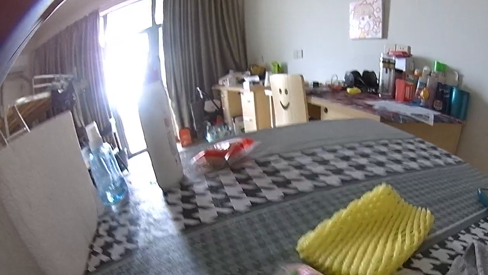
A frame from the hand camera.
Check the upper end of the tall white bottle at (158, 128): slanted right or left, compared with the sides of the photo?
left
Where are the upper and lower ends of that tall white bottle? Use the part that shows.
(151, 68) and (171, 188)
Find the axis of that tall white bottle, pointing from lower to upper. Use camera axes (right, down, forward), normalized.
[-0.13, -0.98, -0.15]
